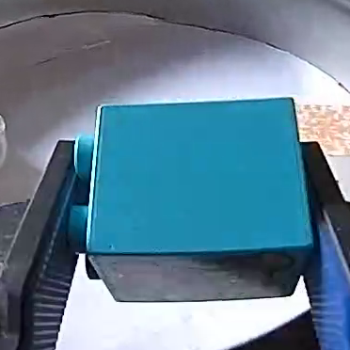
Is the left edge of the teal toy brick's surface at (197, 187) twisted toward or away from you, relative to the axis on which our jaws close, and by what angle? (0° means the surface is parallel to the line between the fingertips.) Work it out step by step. Normal (right, down, forward): (-0.06, -0.47, -0.88)
Line between the fingertips: (1.00, 0.00, -0.01)
Result: away from me by 3°
